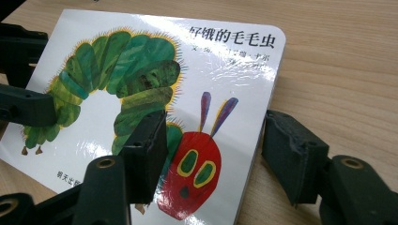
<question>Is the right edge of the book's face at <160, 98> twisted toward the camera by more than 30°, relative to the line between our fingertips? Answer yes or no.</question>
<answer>no</answer>
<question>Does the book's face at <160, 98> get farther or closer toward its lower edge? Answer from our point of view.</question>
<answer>closer</answer>
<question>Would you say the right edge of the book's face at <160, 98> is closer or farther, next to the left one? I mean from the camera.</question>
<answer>closer</answer>
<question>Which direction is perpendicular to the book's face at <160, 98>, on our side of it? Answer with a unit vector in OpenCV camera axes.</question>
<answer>x=-0.32, y=-0.23, z=-0.92</answer>
